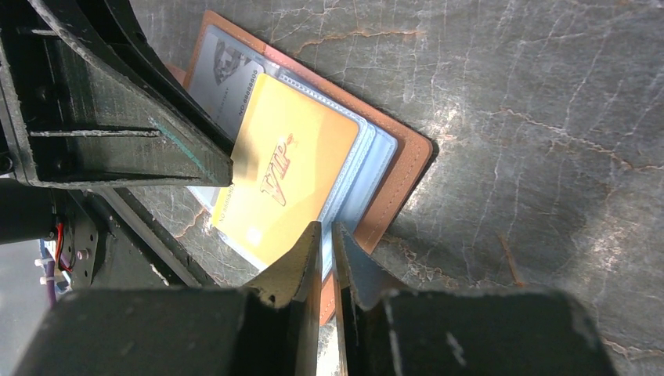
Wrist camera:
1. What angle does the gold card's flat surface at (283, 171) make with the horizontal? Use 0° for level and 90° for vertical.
6°.
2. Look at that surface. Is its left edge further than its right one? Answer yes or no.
Yes.
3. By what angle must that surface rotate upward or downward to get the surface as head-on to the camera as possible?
Turn it 6° up.
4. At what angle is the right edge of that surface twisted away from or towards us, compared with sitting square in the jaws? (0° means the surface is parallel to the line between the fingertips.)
29° towards.
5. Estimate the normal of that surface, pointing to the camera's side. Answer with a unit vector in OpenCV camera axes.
x=-0.48, y=0.12, z=-0.87
